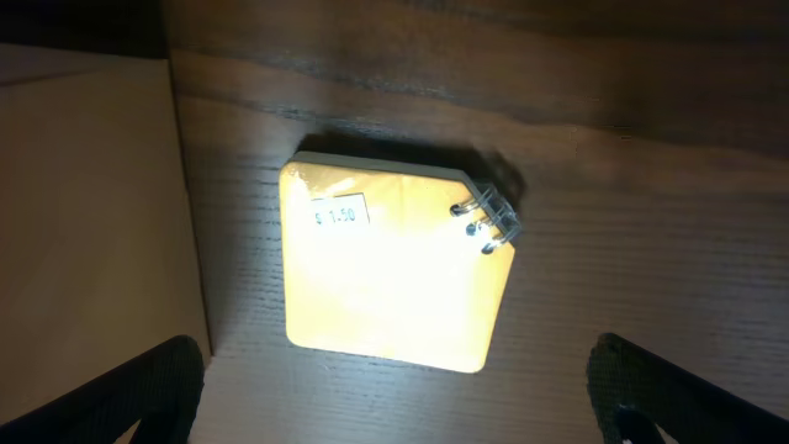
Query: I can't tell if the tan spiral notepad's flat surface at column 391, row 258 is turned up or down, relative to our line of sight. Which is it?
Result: Down
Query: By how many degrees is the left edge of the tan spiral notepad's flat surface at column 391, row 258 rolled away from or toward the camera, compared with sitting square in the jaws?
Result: Away from the camera by 6°
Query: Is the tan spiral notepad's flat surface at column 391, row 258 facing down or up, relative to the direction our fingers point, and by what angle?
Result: Down by 3°
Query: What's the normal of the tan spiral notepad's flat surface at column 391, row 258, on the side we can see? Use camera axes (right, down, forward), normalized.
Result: x=-0.11, y=0.46, z=-0.88
